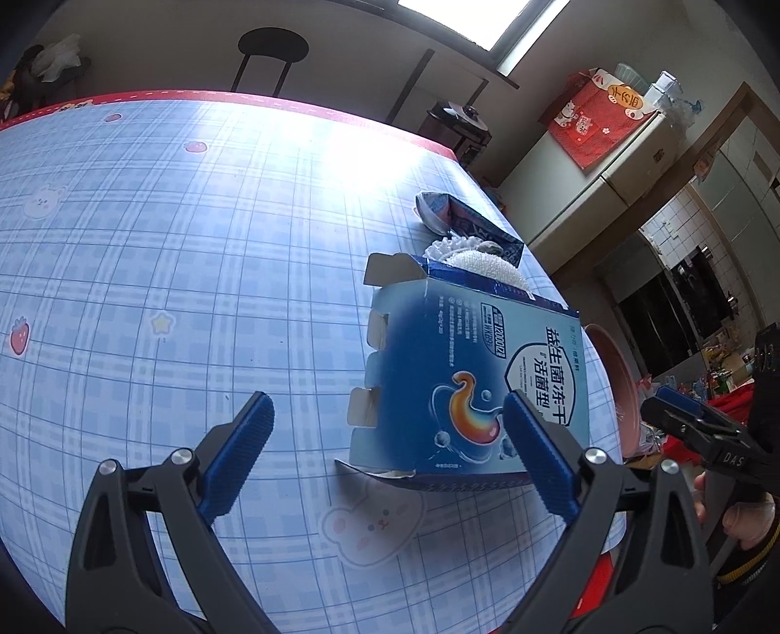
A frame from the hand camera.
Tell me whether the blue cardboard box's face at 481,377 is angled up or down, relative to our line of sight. up
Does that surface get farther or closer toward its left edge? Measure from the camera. closer
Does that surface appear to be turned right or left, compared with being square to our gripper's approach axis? right
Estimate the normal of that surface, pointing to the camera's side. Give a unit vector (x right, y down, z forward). x=0.26, y=-0.42, z=-0.87
